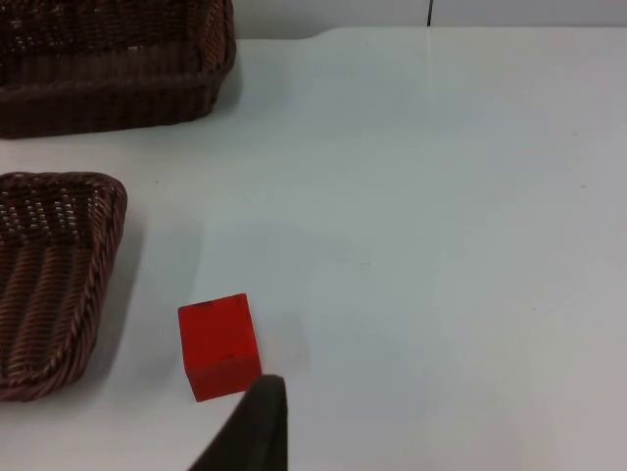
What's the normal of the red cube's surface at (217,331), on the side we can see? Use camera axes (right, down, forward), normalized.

(-0.02, -0.64, -0.77)

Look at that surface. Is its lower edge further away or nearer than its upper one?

Nearer

